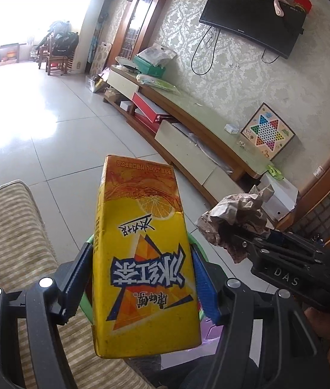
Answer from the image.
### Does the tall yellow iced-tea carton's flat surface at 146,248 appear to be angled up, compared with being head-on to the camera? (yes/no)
yes

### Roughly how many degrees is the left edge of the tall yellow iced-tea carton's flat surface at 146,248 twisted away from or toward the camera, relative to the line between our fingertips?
toward the camera by 13 degrees

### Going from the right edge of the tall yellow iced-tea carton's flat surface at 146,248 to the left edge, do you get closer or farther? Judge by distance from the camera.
closer

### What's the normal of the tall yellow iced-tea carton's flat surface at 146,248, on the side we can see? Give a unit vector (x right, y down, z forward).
(0.34, -0.59, -0.73)

